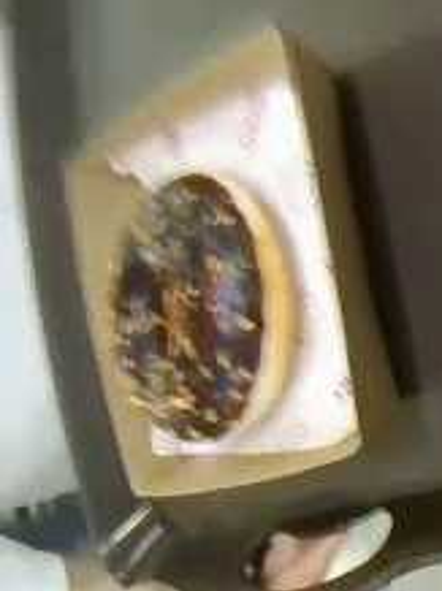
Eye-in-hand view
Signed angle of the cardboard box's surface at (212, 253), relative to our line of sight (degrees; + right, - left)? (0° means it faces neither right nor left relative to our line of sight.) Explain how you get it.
Normal (right, down, forward): x=-0.76, y=0.05, z=-0.65
Result: -50
